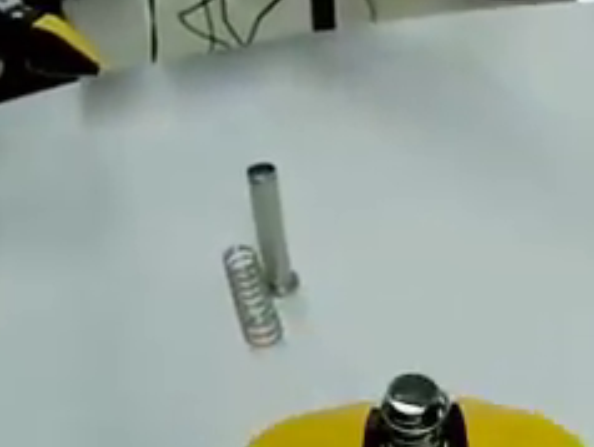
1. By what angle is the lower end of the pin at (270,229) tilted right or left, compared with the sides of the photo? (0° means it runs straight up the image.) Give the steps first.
Ends: lower (281,295); upper (261,162)
Result: Right by 9 deg
